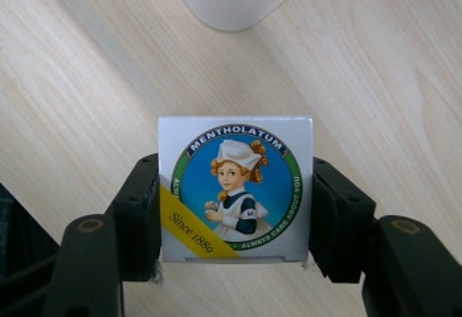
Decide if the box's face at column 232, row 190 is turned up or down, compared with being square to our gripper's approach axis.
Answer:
up
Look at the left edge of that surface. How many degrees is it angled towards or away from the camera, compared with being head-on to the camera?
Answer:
towards by 4°
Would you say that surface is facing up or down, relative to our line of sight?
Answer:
down
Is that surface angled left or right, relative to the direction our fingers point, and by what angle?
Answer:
left by 1°
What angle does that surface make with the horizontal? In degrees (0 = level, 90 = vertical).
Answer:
4°
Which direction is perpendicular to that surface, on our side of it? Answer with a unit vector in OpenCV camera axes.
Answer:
(0.07, 0.08, -0.99)
